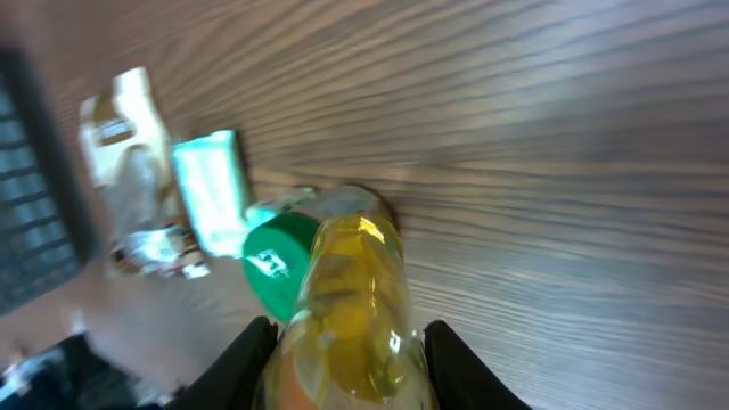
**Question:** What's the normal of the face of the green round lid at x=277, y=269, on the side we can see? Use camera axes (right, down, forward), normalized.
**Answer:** (-0.53, 0.32, -0.79)

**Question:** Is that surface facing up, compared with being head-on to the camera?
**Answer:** no

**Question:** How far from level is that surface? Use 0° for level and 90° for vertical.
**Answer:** 1 deg

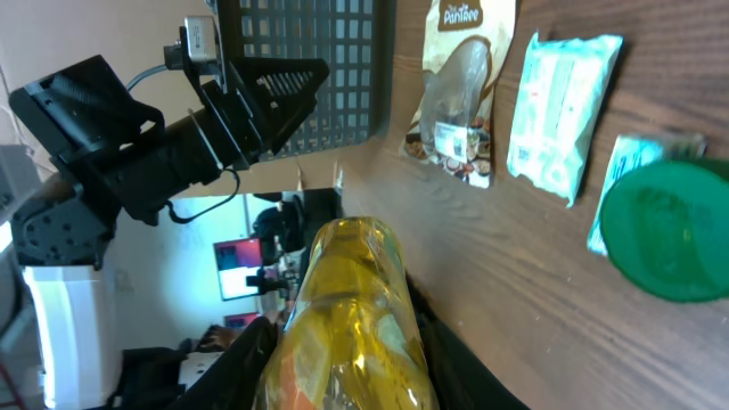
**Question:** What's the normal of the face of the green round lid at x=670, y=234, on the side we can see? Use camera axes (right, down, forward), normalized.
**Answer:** (-0.94, 0.10, -0.31)

